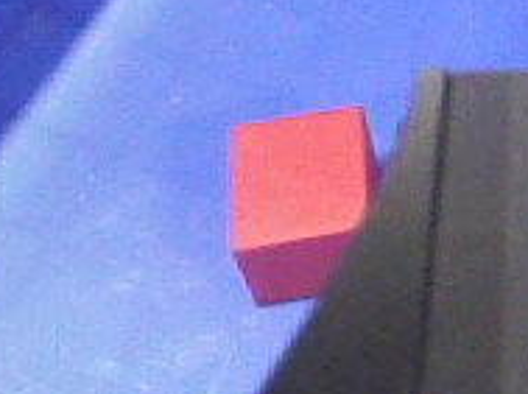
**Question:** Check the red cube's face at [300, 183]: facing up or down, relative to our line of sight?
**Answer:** up

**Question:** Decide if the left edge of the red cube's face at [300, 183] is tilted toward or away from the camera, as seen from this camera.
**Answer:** away

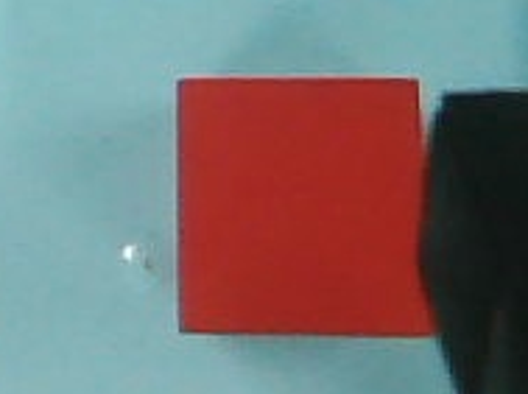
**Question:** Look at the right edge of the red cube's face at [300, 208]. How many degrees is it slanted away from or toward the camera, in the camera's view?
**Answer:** 3° away

